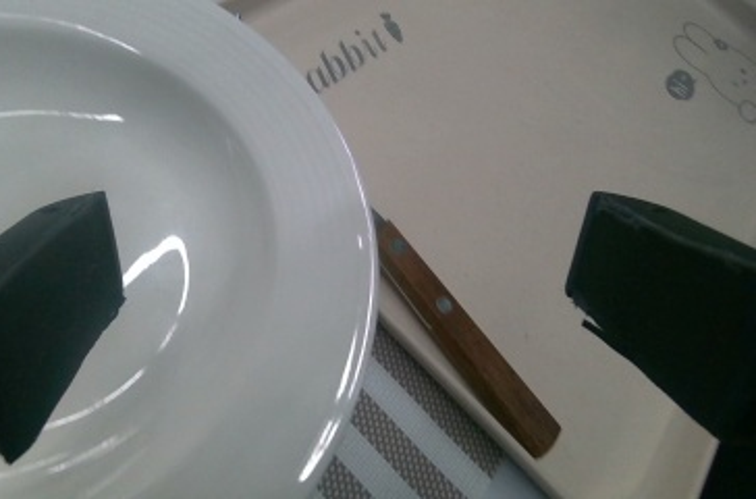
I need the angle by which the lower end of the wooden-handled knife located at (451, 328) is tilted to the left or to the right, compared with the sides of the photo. to the right by 38°
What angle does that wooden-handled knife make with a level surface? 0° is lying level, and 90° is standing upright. 1°
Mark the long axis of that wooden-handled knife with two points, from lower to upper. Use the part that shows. (548, 452) and (369, 225)
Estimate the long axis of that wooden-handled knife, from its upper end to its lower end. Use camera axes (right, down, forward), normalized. x=0.61, y=0.79, z=-0.08
